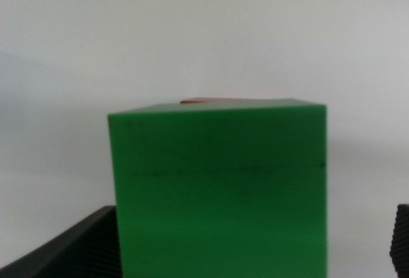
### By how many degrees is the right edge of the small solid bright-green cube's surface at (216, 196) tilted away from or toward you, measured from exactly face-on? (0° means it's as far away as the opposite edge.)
0 degrees

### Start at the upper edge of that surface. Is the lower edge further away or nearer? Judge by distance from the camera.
further away

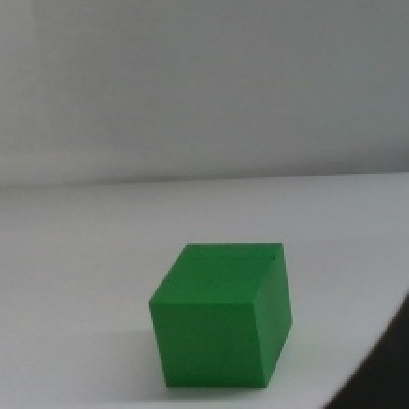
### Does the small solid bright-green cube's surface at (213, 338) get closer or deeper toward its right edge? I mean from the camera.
closer

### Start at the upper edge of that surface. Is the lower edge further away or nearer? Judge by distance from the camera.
further away

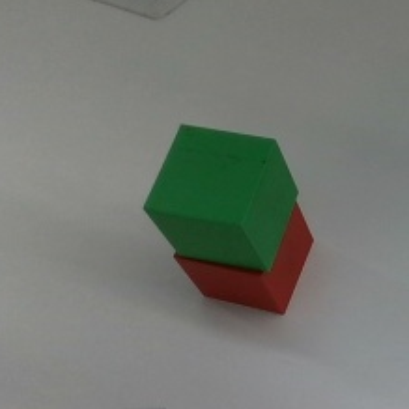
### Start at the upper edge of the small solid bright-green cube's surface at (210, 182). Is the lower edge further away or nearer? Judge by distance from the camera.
nearer

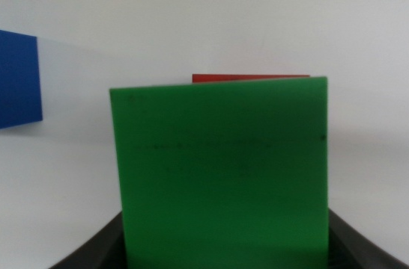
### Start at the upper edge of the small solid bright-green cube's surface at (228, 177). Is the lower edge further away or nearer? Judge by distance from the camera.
further away

